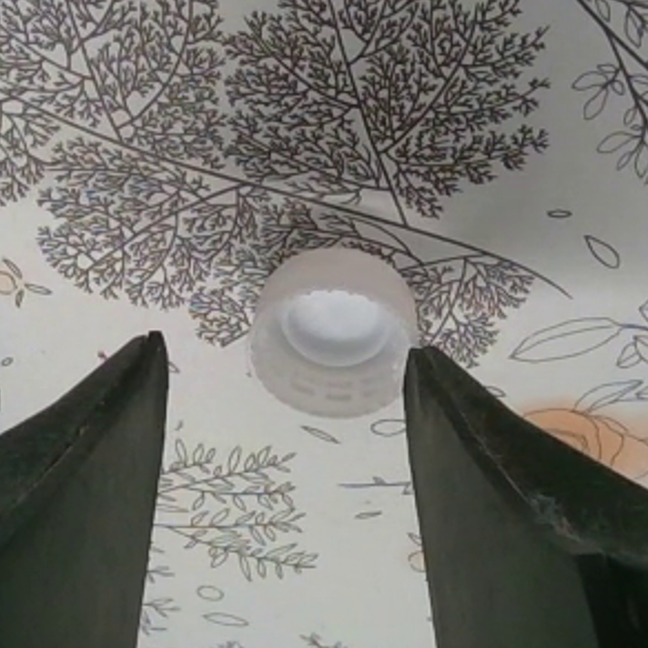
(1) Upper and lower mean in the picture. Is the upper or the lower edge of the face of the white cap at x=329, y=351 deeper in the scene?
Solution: Lower
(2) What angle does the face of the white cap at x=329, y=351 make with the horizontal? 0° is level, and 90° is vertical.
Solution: 10 degrees
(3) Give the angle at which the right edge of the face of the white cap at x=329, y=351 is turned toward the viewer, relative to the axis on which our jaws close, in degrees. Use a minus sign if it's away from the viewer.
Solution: 9
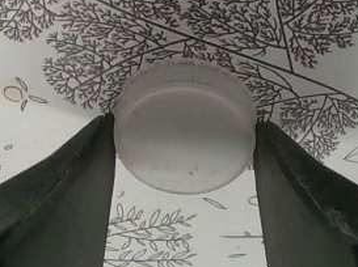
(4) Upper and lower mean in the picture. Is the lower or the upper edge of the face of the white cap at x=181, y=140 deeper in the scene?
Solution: Lower
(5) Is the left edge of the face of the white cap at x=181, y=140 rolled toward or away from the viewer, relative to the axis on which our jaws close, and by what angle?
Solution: 0 degrees
